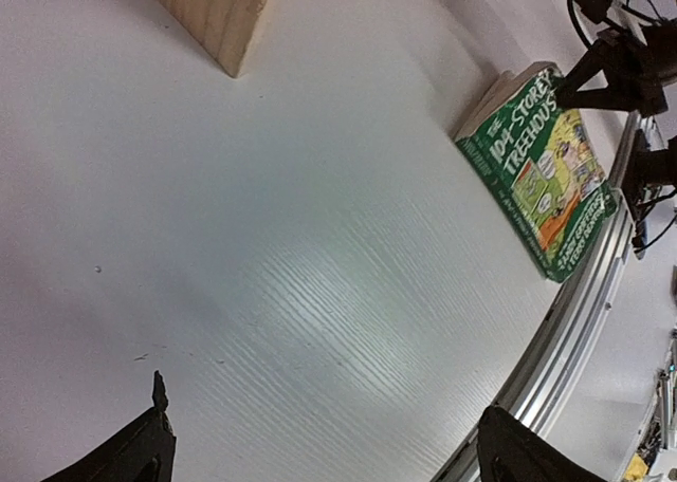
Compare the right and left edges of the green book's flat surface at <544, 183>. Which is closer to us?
the left edge
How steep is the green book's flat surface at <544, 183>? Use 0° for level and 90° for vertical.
14 degrees
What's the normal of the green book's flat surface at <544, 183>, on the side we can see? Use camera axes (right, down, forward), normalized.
x=0.26, y=0.17, z=-0.95
